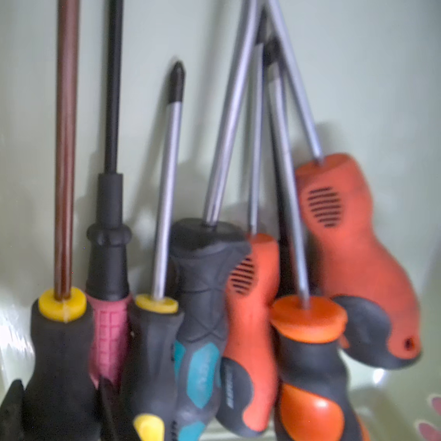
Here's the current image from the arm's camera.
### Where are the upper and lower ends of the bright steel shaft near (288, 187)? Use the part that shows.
(270, 62) and (306, 308)

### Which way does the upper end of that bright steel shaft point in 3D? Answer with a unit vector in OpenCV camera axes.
(-0.17, -0.97, -0.19)

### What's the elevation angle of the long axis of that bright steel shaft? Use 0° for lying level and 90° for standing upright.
12 degrees.

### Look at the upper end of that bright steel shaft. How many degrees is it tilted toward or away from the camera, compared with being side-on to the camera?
8 degrees toward.

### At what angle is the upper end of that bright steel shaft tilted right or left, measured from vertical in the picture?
8 degrees left.

